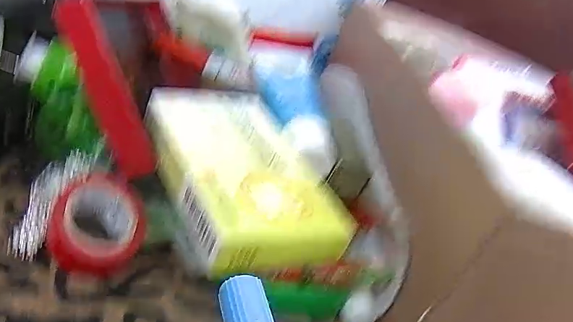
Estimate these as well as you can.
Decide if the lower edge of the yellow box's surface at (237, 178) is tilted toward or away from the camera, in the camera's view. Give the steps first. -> Normal (right, down, forward): x=0.33, y=-0.81, z=-0.49
Result: Toward the camera
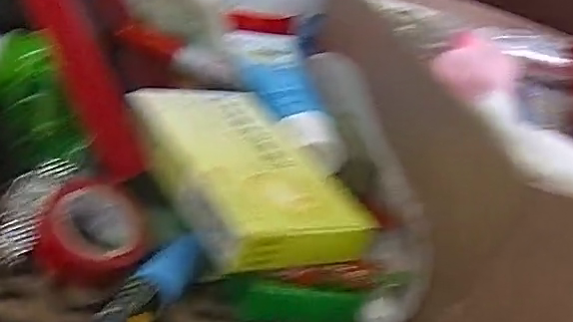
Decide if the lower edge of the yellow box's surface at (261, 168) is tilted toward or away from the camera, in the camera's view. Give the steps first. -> Normal (right, down, forward): x=0.30, y=-0.84, z=-0.45
Result: Toward the camera
